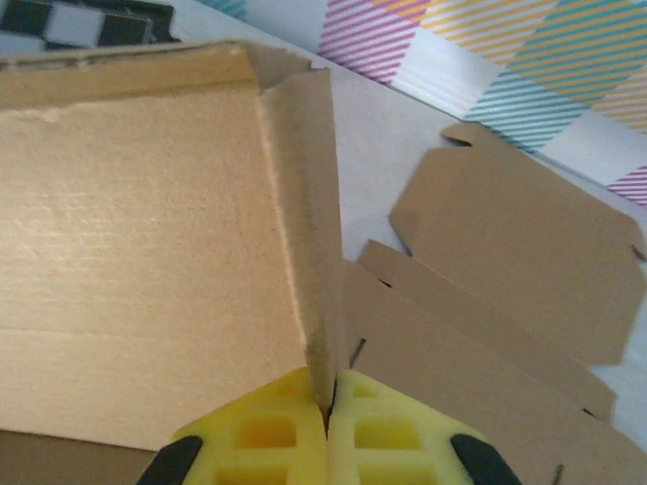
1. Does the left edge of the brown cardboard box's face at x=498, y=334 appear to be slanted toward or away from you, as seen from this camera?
Toward.
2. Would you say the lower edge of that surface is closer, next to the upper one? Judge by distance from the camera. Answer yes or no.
Yes.
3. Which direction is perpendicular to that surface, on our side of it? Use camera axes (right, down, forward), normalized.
x=0.22, y=-0.35, z=-0.91
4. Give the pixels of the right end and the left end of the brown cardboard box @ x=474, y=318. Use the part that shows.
x=619, y=407 and x=364, y=250
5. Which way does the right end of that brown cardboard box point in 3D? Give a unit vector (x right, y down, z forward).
x=0.85, y=0.53, z=-0.01
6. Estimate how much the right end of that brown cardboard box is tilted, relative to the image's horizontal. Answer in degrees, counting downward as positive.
32
